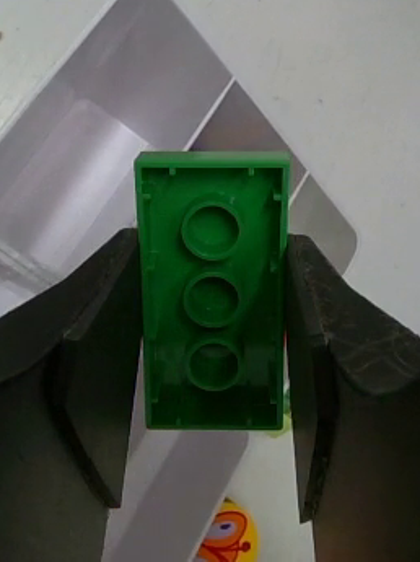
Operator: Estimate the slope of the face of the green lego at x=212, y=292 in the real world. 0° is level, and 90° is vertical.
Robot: 32°.
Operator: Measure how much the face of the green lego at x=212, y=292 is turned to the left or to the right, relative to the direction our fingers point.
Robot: 0°.
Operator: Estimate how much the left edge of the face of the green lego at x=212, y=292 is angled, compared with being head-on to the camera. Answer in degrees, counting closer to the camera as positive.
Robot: -3
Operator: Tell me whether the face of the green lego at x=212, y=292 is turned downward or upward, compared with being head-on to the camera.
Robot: Down.
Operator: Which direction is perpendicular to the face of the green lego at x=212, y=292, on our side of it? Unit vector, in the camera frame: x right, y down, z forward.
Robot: x=-0.05, y=0.38, z=-0.92
